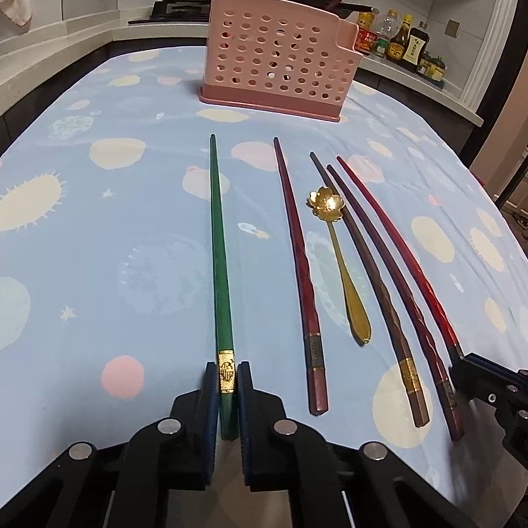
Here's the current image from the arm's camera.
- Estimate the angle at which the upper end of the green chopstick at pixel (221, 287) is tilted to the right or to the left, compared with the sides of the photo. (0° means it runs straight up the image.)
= 4 deg left
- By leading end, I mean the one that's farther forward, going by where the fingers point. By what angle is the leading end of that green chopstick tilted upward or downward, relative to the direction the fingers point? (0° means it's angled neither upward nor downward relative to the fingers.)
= 43 deg up
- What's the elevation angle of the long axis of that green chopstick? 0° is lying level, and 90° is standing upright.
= 1 deg
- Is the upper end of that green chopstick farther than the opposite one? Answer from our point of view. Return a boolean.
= true
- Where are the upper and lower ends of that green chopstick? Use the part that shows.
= (212, 134) and (231, 439)
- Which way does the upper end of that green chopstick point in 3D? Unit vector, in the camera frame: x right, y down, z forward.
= x=-0.13, y=-0.79, z=0.60
